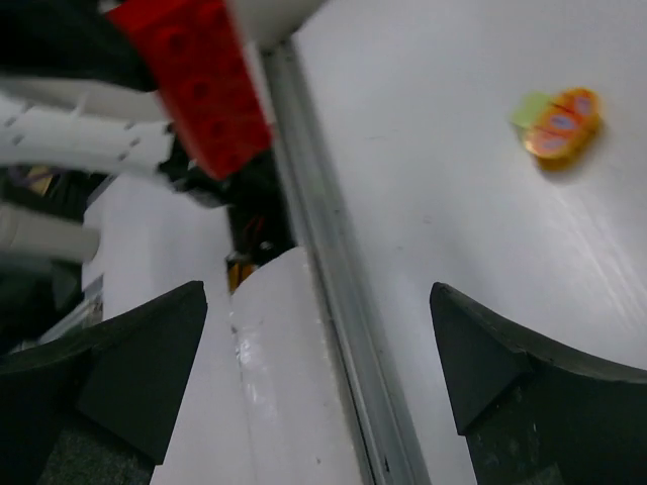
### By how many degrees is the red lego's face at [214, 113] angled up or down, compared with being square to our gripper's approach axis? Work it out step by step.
Normal (right, down, forward): [0.39, 0.74, -0.54]
Fingers: [0.02, -0.77, 0.64]
Result: 4 degrees down

